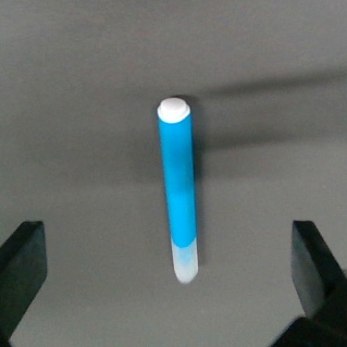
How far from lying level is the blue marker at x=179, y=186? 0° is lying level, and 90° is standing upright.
1°.
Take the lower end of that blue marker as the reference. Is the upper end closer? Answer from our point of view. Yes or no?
Yes.
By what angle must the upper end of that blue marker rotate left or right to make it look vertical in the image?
Turn it right by 4°.
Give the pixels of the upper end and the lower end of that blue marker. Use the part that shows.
x=173, y=98 and x=186, y=283
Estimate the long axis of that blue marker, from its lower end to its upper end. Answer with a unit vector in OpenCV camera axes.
[-0.06, -0.71, -0.70]
